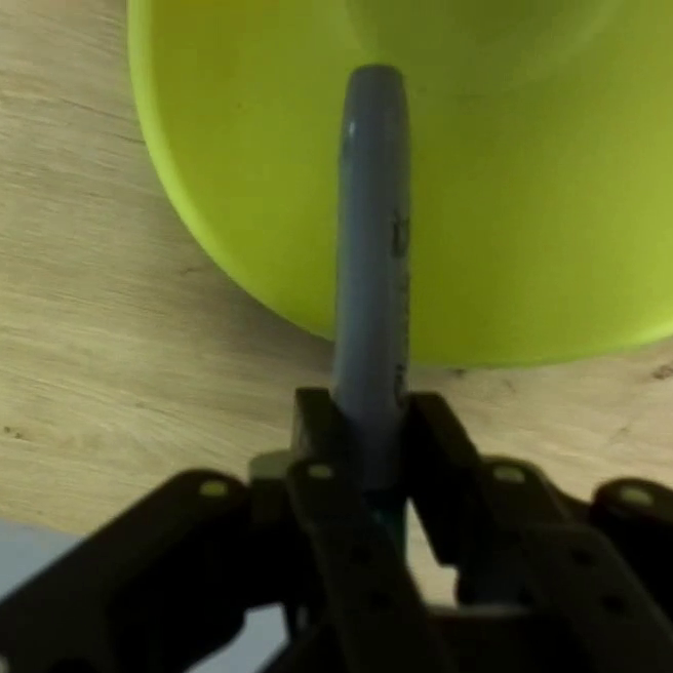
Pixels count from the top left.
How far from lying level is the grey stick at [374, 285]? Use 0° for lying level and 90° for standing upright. 46°
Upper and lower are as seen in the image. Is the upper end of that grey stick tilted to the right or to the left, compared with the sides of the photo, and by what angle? 0°
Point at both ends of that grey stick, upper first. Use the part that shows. [376, 65] and [372, 492]
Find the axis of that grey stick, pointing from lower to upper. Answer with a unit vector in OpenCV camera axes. x=0.00, y=-1.00, z=0.04
